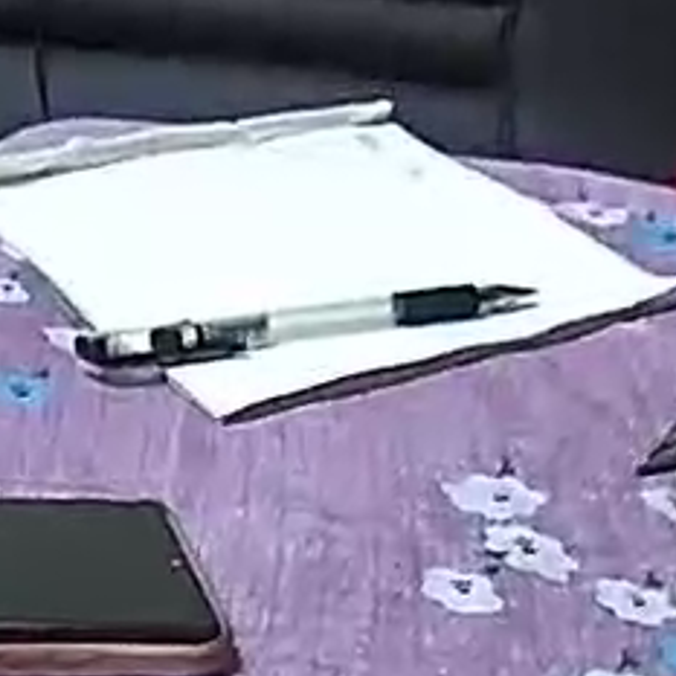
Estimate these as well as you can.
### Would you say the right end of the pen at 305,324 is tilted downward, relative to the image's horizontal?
no

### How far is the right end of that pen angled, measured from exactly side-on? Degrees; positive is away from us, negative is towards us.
26

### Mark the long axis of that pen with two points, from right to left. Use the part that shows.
532,293 and 78,361

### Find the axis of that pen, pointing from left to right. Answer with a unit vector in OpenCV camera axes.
x=0.88, y=-0.14, z=0.45

